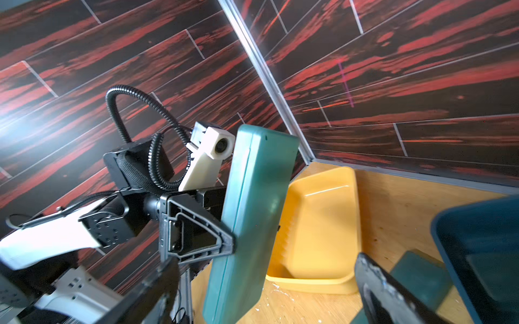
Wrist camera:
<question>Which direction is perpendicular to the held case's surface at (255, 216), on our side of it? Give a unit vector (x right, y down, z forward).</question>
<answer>[0.68, 0.28, -0.68]</answer>
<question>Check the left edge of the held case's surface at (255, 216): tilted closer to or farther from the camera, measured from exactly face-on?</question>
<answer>Closer</answer>
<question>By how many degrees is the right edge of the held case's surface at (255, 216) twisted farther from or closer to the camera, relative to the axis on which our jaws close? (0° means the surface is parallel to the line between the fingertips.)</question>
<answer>Farther by 44 deg</answer>
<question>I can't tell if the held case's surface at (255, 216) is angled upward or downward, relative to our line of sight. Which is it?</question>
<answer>Down</answer>
